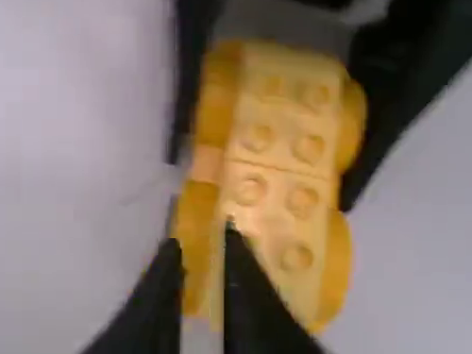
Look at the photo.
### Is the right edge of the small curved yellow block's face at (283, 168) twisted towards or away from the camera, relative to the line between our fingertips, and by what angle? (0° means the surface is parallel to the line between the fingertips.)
Away by 3°

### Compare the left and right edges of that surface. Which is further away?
Right

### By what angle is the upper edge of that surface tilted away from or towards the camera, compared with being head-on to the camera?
Away by 7°

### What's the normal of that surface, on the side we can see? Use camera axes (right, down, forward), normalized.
x=0.13, y=-0.09, z=-0.99

